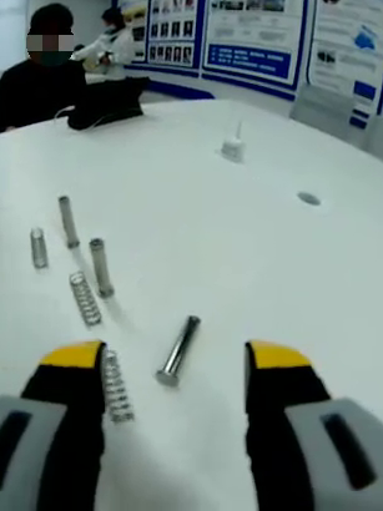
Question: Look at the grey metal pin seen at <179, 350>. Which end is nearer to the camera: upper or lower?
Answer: the lower end

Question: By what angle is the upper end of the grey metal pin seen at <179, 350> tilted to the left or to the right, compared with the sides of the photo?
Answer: to the right by 25 deg

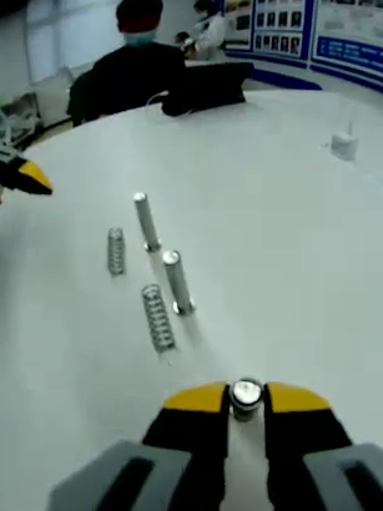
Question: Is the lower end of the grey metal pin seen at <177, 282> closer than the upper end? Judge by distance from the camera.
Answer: nope

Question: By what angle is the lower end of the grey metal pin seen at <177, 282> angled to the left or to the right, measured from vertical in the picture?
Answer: to the right by 15 deg

